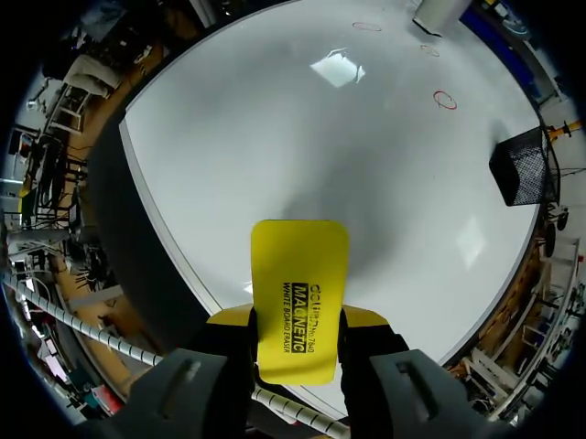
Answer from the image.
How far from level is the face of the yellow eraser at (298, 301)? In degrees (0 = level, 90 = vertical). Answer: 3°
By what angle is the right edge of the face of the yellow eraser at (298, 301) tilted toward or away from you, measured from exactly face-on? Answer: 1° toward me
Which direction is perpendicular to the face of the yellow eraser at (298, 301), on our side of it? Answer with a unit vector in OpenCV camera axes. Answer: [-0.04, -0.05, -1.00]
